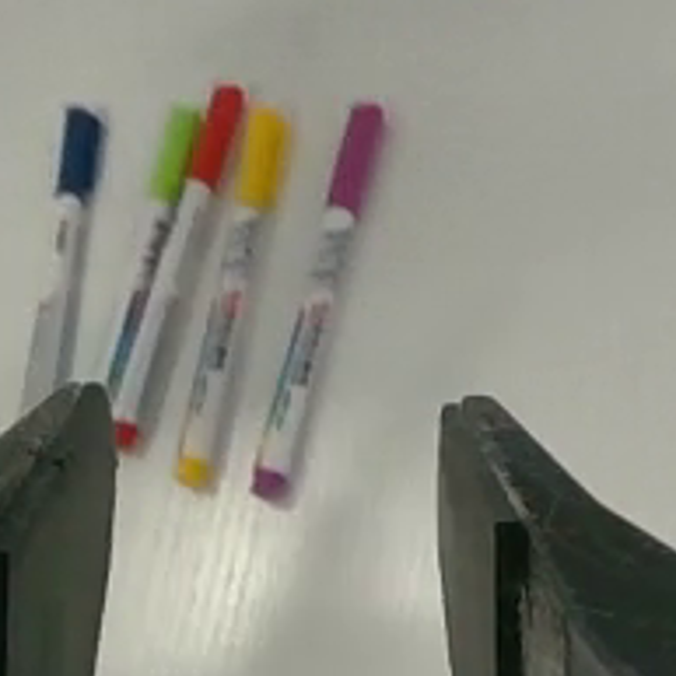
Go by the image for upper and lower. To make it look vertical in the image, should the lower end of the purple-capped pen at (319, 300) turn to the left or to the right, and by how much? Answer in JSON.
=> {"turn": "right", "degrees": 14}
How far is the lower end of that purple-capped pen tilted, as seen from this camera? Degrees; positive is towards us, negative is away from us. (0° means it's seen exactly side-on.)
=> 23
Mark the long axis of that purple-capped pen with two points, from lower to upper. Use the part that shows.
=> (268, 500) and (370, 103)
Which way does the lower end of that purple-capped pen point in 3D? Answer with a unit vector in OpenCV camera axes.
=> [-0.23, 0.91, -0.35]
